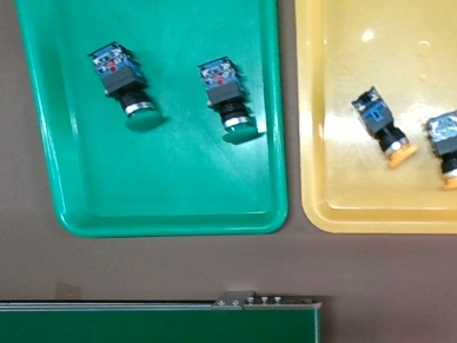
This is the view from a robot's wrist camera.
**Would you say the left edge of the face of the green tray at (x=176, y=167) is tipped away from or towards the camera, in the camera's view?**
Away

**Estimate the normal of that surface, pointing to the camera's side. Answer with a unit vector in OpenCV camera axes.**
x=-0.27, y=0.00, z=-0.96

